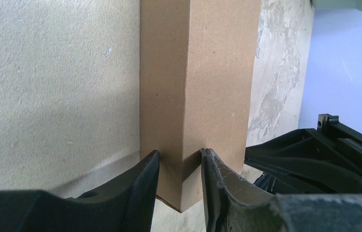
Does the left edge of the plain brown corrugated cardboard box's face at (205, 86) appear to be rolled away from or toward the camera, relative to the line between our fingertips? Toward.
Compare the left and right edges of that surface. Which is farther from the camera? Right.
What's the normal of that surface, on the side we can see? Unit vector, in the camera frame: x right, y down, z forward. [0.71, 0.17, -0.68]
